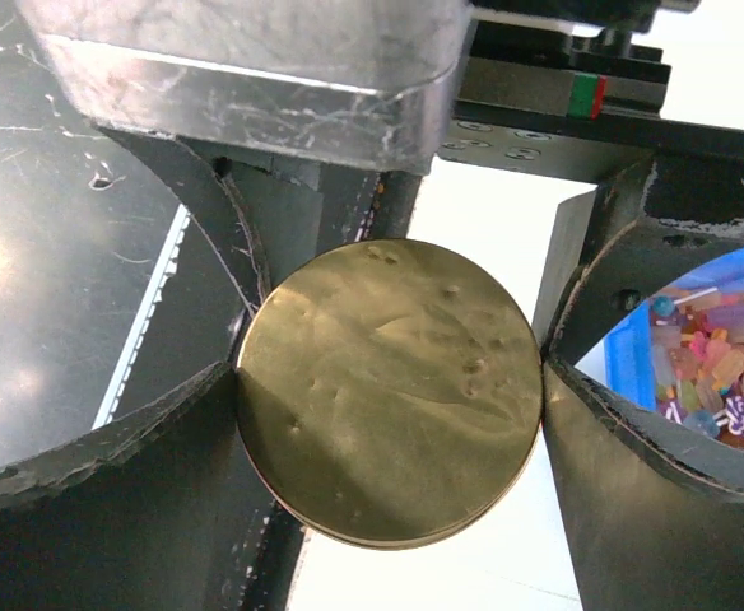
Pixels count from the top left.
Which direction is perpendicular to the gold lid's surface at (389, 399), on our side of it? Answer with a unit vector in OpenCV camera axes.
x=-0.10, y=-0.33, z=-0.94
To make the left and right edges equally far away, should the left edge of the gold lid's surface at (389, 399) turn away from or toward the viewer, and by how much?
turn it toward the viewer by 4 deg
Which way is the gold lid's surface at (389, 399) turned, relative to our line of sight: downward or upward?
up
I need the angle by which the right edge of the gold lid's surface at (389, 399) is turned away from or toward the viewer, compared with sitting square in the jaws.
toward by 3 deg
